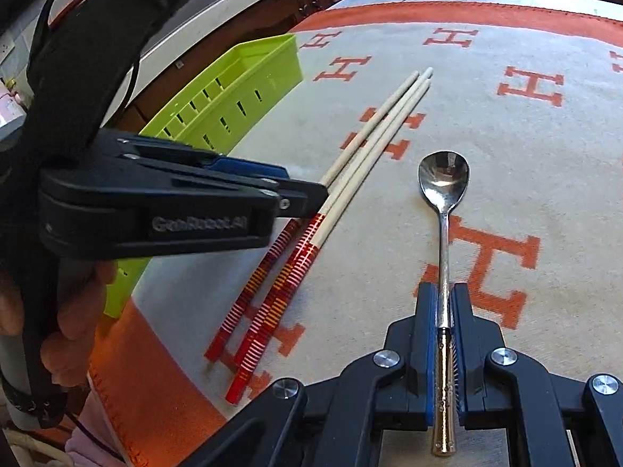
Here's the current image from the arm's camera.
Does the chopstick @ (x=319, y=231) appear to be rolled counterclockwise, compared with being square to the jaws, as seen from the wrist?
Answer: No.
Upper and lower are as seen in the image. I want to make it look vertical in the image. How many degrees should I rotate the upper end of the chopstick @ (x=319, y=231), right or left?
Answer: Turn it left by 32°.
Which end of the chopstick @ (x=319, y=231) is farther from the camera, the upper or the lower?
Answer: Upper.
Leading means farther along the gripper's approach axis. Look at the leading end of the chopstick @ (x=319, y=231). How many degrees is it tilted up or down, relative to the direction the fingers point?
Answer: Up by 42°.
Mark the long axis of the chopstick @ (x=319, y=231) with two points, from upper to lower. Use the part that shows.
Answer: (x=433, y=71) and (x=226, y=401)
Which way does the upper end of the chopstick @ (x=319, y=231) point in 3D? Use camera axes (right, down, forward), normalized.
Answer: (0.52, -0.80, 0.29)
